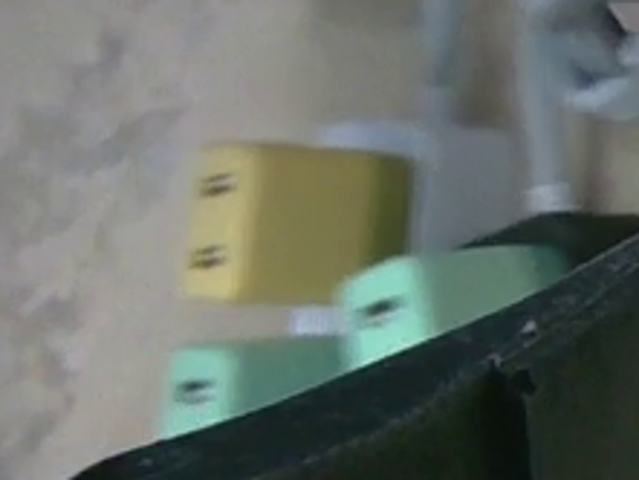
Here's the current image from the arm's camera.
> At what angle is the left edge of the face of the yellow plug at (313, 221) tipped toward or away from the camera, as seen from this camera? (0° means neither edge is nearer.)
29° toward the camera.
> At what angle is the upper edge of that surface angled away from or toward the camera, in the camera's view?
8° away from the camera.
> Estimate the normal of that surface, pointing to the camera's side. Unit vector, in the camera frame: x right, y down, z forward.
(0.49, -0.11, -0.87)
